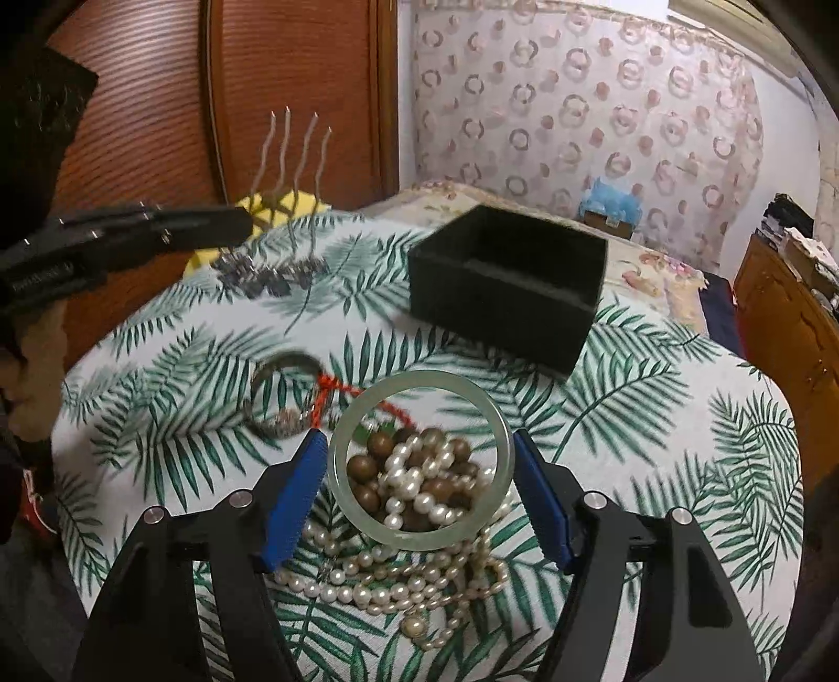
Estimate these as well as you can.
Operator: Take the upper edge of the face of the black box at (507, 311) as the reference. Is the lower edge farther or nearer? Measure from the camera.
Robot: farther
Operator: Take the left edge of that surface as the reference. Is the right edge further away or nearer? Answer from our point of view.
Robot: nearer
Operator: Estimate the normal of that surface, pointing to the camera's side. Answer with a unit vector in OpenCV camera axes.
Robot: x=-0.53, y=0.59, z=-0.61
